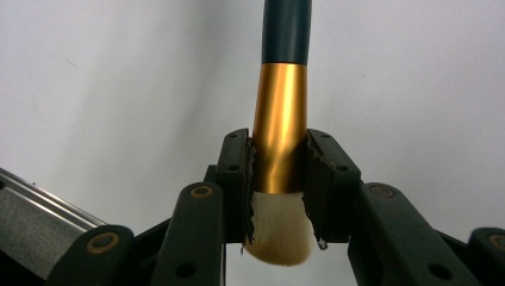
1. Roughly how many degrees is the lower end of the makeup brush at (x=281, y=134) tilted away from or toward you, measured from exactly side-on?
Toward by 2°
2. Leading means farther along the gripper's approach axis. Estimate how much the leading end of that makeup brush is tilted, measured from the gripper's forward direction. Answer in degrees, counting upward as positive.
73
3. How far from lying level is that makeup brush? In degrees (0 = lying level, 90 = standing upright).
13°
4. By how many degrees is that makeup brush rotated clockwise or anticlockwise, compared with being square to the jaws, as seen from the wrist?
Clockwise by 3°
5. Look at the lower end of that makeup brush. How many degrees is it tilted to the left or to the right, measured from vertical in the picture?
Left by 3°
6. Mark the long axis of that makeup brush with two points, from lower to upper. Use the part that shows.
(x=275, y=264) and (x=288, y=0)
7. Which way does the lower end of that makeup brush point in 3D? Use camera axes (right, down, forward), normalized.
x=-0.05, y=1.00, z=0.01
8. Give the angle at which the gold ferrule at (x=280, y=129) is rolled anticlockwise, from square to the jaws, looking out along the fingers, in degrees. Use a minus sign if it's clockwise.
-4
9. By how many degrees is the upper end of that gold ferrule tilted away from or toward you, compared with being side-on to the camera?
Away by 4°
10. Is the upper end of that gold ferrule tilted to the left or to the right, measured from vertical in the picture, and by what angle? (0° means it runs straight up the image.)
Right by 4°
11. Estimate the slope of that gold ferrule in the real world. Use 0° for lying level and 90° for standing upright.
14°
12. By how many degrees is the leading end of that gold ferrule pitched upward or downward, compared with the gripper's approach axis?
Up by 72°
